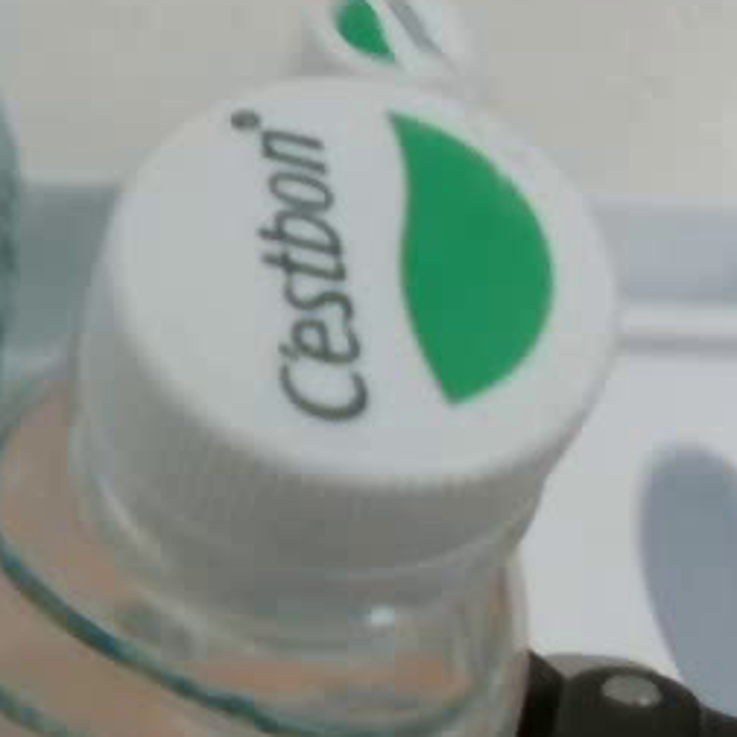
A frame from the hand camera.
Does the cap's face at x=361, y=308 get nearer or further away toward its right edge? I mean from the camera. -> Further away
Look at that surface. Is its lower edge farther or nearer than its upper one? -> Nearer
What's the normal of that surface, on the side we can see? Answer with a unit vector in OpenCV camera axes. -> [0.22, -0.60, -0.77]
